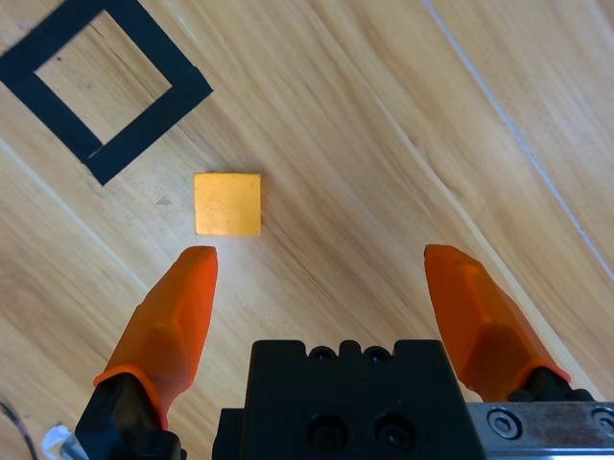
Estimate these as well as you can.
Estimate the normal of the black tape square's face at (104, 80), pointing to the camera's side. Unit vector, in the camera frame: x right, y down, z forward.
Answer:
(0.10, 0.14, -0.99)
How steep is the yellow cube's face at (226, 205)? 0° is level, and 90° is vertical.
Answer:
7 deg.
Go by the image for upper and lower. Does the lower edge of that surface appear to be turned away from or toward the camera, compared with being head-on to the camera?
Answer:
Away.
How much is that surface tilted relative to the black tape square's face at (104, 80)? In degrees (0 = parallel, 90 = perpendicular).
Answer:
7 deg.
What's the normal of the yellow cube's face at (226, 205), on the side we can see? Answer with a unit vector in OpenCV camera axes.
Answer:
(0.06, 0.25, -0.97)
